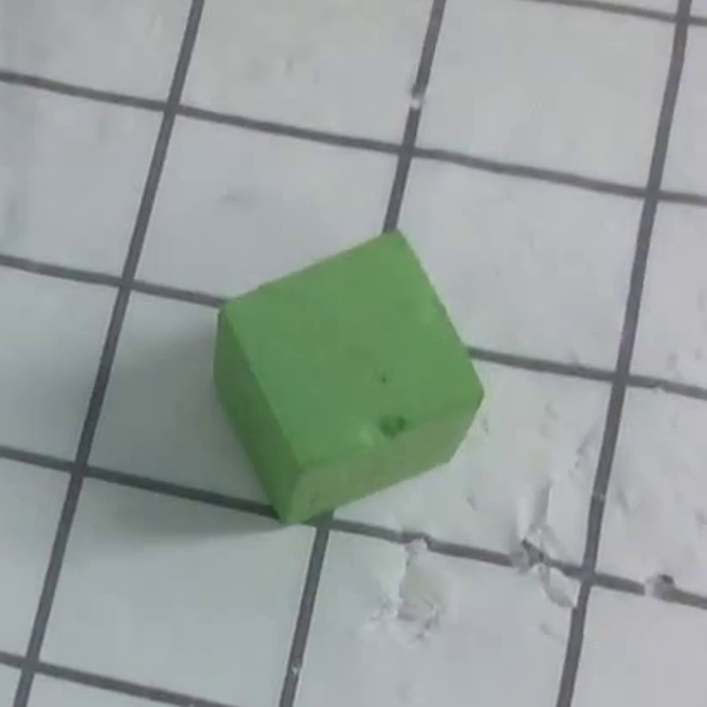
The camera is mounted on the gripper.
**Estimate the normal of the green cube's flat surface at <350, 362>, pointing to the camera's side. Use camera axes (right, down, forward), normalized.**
(0.10, -0.38, -0.92)

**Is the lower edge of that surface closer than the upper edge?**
yes

